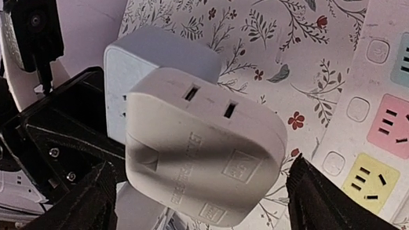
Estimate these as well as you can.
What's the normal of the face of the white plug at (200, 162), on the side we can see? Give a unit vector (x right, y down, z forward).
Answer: x=-0.29, y=0.58, z=-0.76
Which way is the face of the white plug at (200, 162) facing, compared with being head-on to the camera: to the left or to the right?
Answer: Left.
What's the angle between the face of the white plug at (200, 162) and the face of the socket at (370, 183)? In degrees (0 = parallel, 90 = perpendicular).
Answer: 50 degrees.
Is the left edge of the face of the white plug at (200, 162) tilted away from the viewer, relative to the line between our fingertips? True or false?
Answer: True.
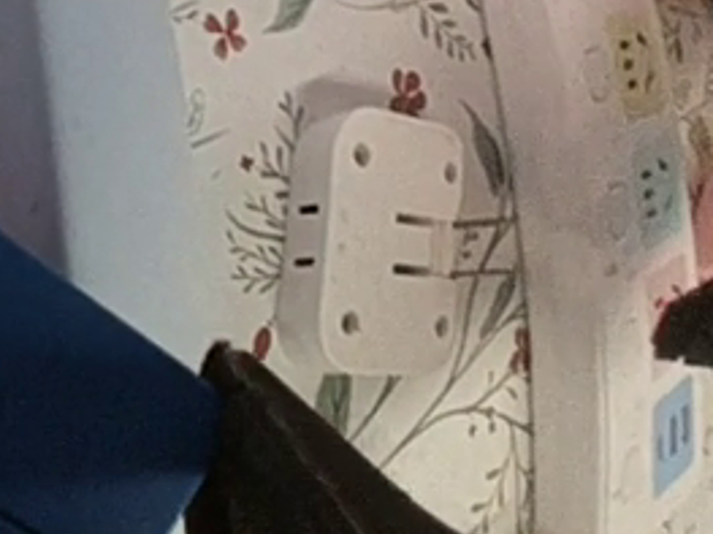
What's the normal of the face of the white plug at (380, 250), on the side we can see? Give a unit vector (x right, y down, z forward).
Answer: x=0.73, y=-0.01, z=-0.69
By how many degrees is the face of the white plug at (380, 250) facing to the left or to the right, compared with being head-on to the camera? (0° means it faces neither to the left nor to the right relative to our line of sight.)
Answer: Right by 48 degrees.
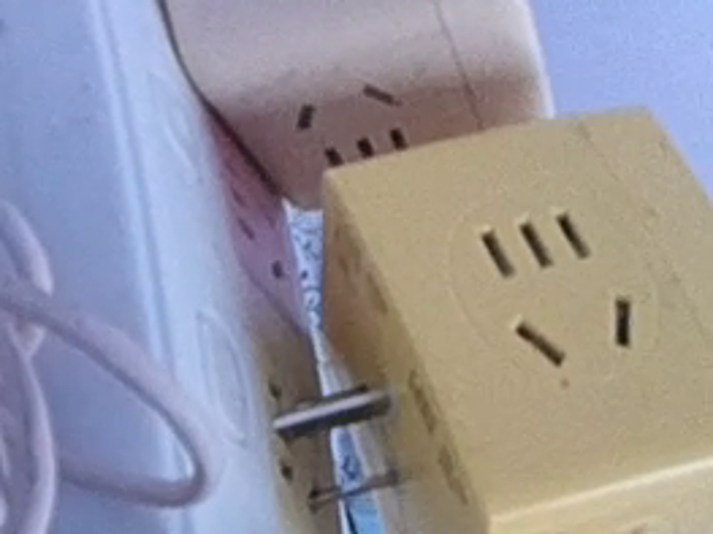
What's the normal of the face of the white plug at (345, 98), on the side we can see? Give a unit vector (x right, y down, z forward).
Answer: x=0.07, y=0.82, z=-0.57
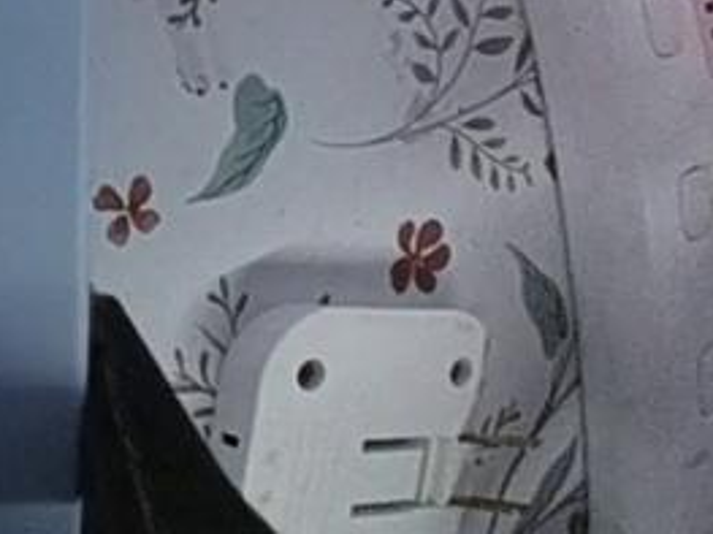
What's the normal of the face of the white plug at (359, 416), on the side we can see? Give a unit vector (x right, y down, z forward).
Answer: x=0.58, y=0.02, z=-0.81
